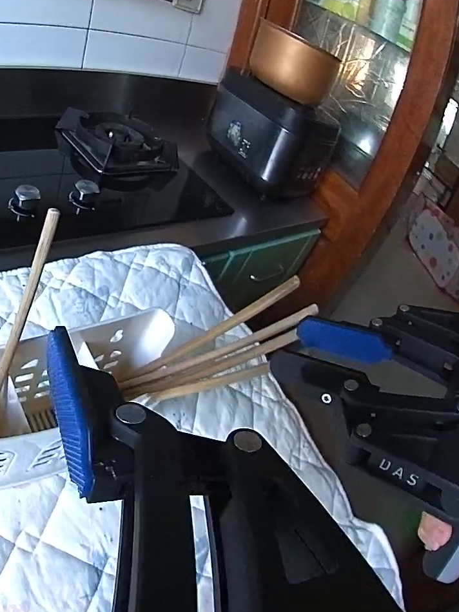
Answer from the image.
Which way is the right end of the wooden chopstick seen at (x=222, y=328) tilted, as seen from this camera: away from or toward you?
toward
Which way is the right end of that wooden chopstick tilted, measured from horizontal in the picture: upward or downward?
up
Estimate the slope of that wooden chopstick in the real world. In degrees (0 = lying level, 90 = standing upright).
56°
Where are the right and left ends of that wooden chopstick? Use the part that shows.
(x=299, y=279) and (x=140, y=372)
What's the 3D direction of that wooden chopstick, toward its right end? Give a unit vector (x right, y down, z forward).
(0.85, -0.49, -0.20)
